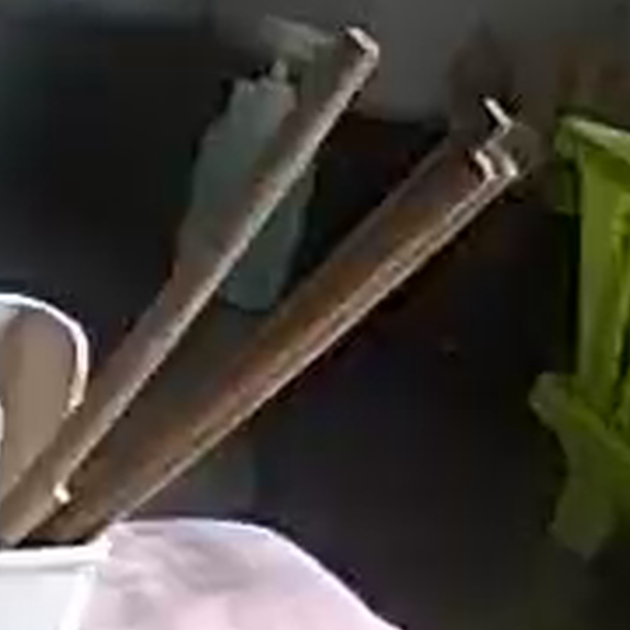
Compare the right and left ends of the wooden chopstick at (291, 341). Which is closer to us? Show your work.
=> Ends: right (524, 120); left (46, 555)
Axis, left to right (right, down, forward): x=0.75, y=-0.63, z=-0.22
Result: the right end
